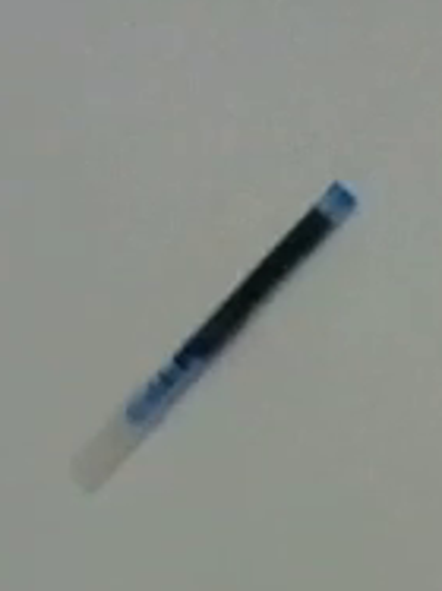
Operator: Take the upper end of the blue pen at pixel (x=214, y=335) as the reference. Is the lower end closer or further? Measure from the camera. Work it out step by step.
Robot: Ends: lower (x=78, y=483); upper (x=347, y=190)
Axis, upper to lower (right, down, forward): [-0.66, 0.73, 0.17]
Result: Further.
